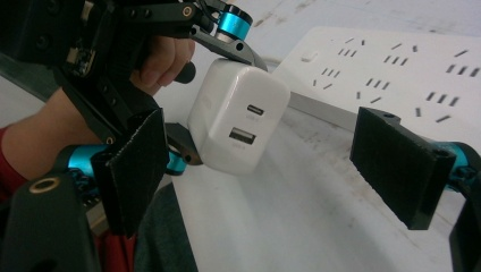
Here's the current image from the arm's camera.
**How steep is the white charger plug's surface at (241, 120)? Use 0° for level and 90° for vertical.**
63°

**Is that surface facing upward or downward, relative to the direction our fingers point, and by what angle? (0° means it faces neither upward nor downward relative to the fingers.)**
1° down

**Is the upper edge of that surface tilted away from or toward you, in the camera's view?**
toward

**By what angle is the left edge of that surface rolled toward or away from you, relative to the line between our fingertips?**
0°

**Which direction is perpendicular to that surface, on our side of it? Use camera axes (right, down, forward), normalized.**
[0.01, 0.33, -0.94]

